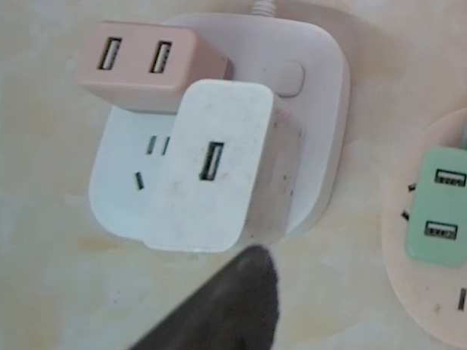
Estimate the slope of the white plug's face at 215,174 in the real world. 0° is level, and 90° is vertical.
5 deg

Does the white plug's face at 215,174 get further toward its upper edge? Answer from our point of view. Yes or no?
yes

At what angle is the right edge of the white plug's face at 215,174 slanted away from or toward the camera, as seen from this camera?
24 deg toward

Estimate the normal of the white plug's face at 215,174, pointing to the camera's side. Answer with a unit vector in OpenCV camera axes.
x=-0.38, y=-0.17, z=-0.91

